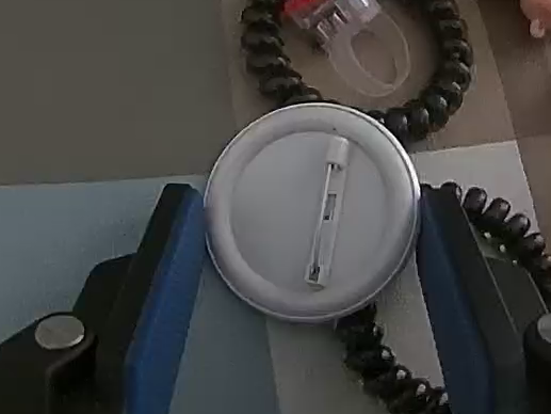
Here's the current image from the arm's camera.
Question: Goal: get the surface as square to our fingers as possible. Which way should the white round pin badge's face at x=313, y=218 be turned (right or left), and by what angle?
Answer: turn it right by 4 degrees

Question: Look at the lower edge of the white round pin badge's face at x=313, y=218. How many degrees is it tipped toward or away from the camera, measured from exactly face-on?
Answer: toward by 3 degrees

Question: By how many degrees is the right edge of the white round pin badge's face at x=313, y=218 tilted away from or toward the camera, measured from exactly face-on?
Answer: toward by 2 degrees

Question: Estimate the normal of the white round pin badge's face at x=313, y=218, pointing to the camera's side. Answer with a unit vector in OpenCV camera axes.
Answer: [-0.09, -0.06, -0.99]

